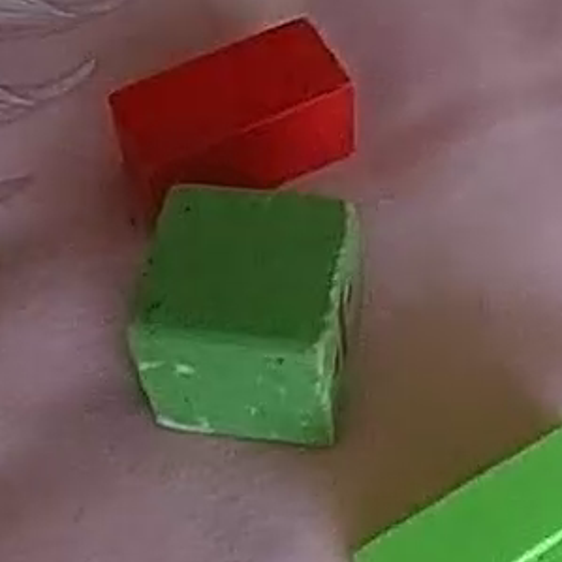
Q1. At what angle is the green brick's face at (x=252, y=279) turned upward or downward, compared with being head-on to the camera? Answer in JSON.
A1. {"direction": "up", "degrees": 35}

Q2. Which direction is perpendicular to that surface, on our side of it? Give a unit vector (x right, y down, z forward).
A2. [-0.09, -0.56, -0.82]

